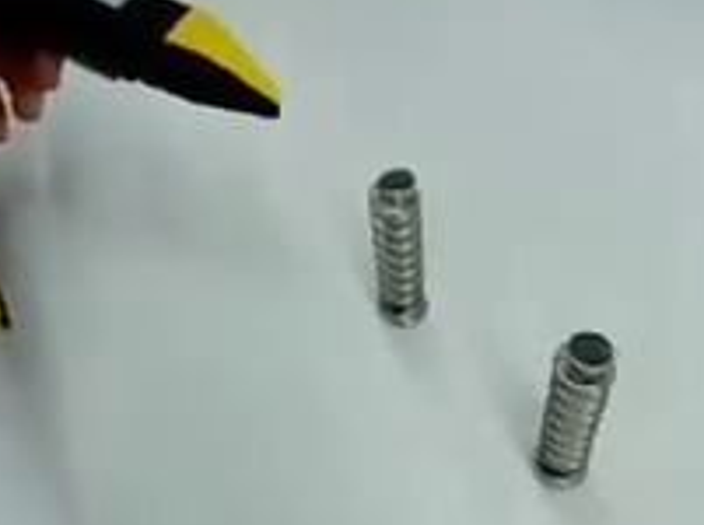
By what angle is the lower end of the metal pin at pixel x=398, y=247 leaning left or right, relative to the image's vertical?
4 degrees right.

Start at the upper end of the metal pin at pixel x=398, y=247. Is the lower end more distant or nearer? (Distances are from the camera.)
More distant.

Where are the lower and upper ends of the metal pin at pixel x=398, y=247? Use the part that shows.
x=404, y=324 and x=392, y=169

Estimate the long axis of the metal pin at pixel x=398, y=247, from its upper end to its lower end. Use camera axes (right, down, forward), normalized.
x=0.10, y=0.71, z=0.70

